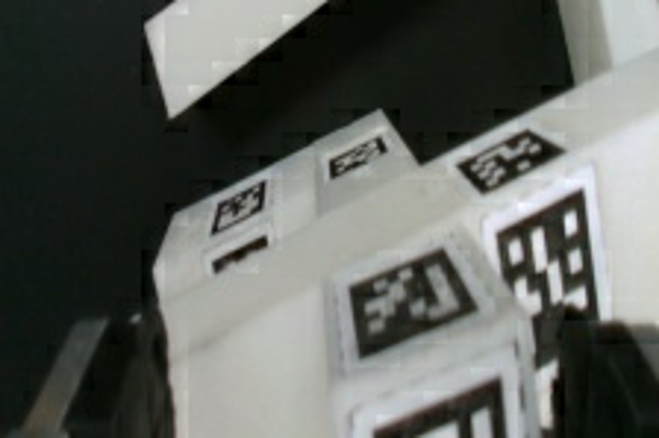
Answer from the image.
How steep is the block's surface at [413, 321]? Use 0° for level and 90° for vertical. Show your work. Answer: Normal (right, down, forward): (-0.24, -0.93, -0.29)
Up: (0.04, 0.27, -0.96)
Result: 89 degrees
